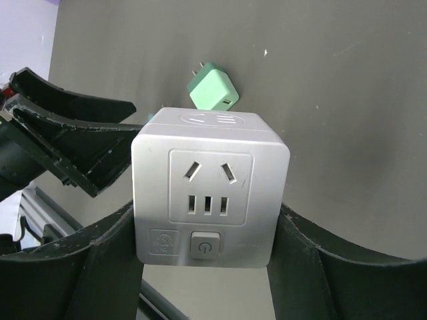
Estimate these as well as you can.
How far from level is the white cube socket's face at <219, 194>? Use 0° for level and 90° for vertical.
44 degrees
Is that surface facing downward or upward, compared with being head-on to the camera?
Down
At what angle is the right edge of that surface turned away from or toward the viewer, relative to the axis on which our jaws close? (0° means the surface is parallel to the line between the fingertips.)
0 degrees
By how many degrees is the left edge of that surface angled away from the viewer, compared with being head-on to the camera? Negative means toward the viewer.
-1
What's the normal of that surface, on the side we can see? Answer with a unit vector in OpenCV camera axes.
(0.00, 0.31, -0.95)
